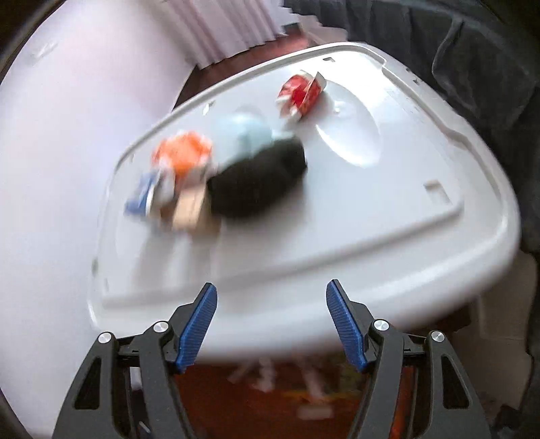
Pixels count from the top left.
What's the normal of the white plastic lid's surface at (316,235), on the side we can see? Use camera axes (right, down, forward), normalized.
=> [-0.37, -0.40, -0.84]
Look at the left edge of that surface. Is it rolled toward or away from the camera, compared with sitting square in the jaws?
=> Away from the camera.
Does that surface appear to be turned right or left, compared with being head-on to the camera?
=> Left.
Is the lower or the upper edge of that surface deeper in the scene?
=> The upper edge.
